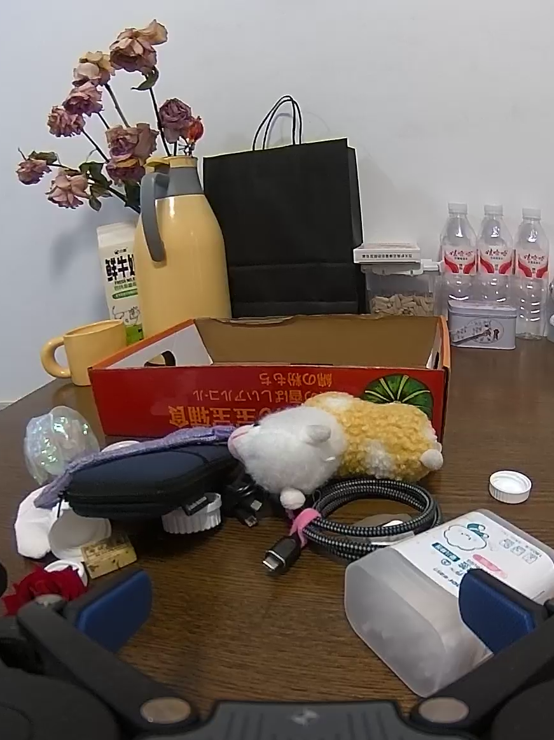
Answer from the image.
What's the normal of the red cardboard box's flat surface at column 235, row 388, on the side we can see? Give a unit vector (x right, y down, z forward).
x=-0.31, y=0.33, z=-0.89
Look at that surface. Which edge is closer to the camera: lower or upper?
The upper edge
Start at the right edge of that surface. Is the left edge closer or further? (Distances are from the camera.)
Further
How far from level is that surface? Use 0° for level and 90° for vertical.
87 degrees
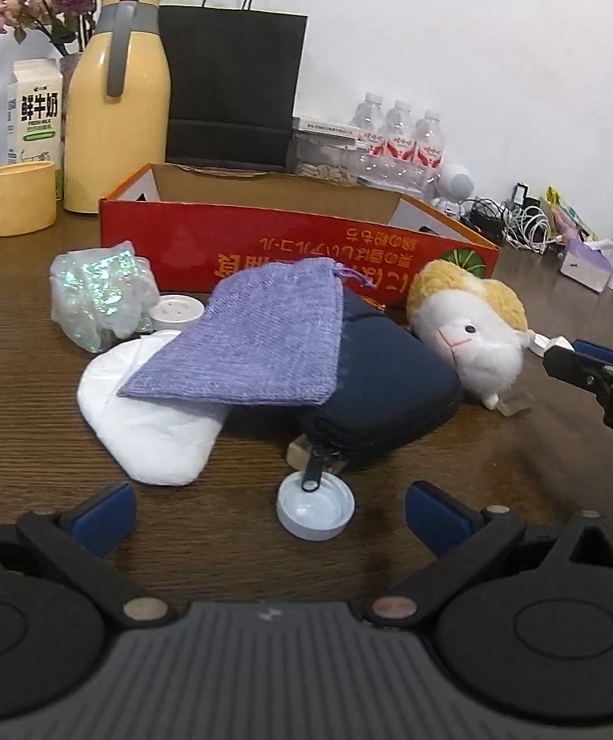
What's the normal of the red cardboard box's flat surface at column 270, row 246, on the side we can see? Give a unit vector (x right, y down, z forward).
x=0.18, y=0.60, z=-0.78
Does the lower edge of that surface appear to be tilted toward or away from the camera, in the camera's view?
Away from the camera
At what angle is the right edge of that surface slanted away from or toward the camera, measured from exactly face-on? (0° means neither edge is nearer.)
Away from the camera by 7 degrees
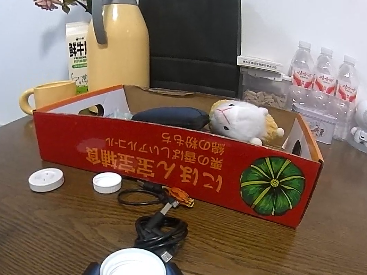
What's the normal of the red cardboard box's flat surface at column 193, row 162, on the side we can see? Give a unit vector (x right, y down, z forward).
x=-0.32, y=0.32, z=-0.89
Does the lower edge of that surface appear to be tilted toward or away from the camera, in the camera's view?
Away from the camera
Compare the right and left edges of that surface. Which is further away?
The left edge
